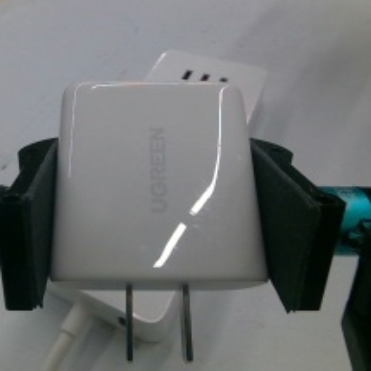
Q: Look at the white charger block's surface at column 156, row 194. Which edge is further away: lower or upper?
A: the upper edge
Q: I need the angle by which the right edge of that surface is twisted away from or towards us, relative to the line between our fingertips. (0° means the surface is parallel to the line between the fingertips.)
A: 2° towards us
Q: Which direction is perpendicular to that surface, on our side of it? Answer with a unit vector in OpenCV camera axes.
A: [0.14, -0.31, -0.94]
